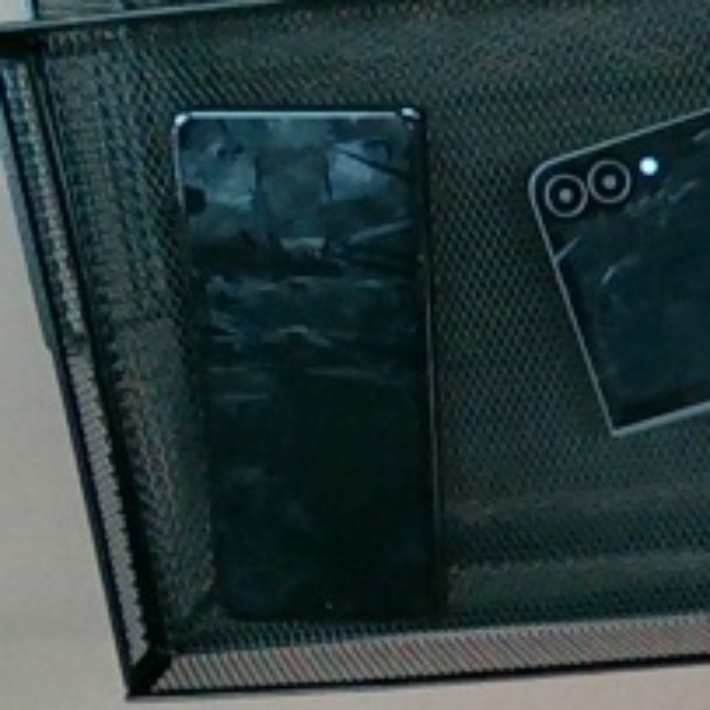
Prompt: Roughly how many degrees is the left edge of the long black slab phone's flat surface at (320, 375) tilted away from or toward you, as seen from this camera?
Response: away from me by 15°

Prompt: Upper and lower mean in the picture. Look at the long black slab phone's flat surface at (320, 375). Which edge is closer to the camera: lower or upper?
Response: the upper edge

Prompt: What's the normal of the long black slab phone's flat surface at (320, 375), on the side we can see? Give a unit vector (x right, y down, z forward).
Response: x=-0.24, y=0.19, z=-0.95

